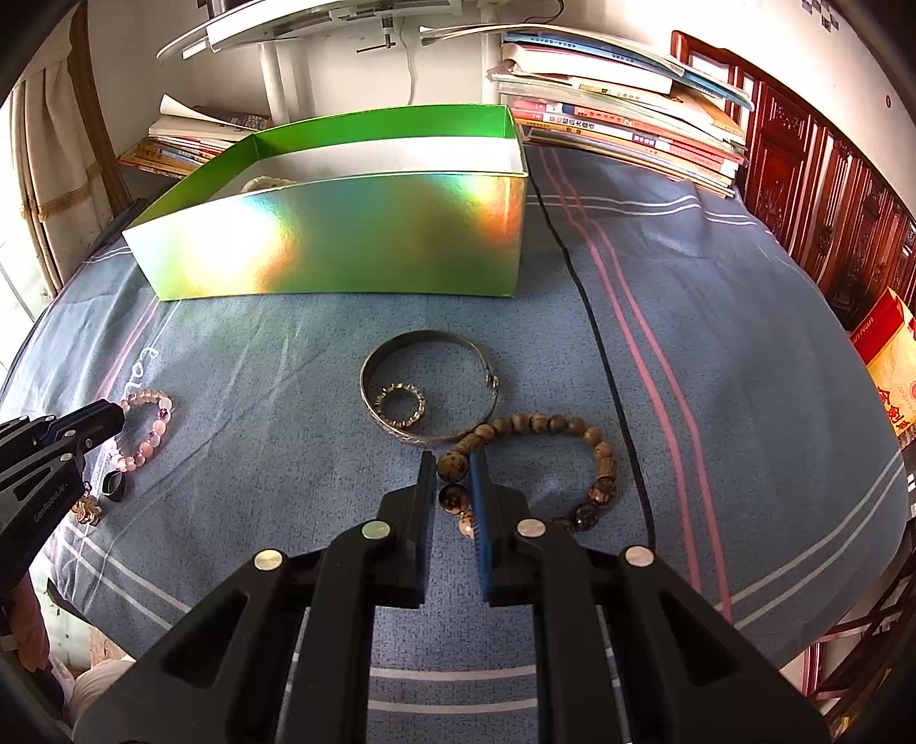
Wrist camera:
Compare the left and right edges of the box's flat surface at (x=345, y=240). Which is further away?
the left edge

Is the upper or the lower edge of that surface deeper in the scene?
the lower edge

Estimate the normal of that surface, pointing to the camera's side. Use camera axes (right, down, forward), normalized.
(-0.08, 0.81, -0.58)

